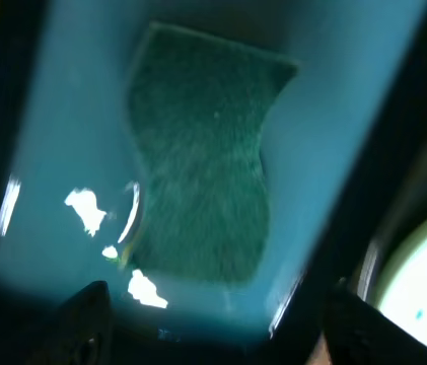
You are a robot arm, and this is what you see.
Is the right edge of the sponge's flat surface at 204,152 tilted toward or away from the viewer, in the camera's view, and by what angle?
7° away

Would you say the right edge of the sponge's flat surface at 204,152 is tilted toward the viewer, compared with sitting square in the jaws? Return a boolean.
False

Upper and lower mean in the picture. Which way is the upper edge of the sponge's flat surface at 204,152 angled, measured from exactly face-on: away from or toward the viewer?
Toward

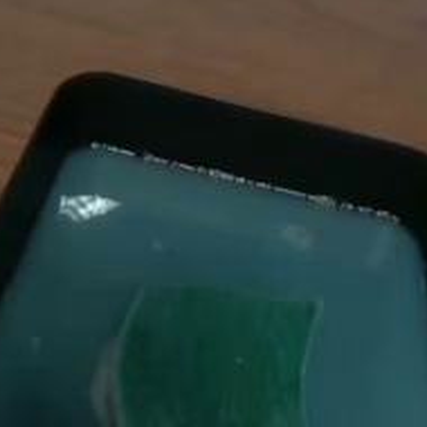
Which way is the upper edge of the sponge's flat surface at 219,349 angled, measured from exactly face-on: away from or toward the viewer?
Away

